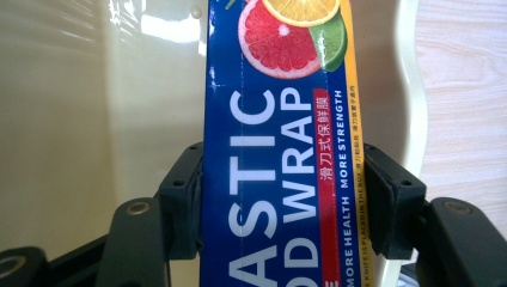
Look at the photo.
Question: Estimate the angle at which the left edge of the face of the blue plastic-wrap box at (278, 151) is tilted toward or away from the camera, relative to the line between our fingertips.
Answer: 3 degrees toward the camera.

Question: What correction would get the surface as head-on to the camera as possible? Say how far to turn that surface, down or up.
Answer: Turn it 5 degrees down.

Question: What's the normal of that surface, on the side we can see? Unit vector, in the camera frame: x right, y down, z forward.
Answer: [0.05, -0.11, -0.99]

